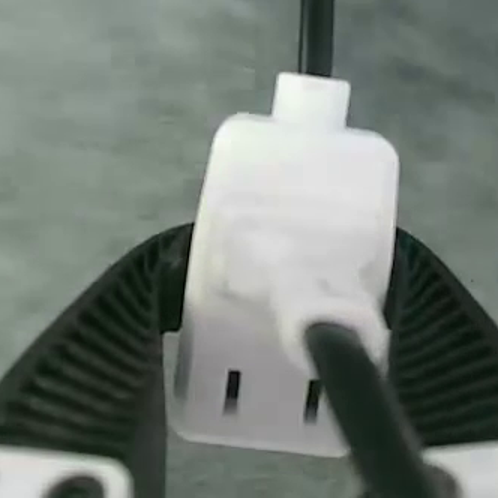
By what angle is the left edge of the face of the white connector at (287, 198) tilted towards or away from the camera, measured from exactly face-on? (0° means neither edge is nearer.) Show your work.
Normal (right, down, forward): x=-0.05, y=0.00, z=-1.00
Result: 0°

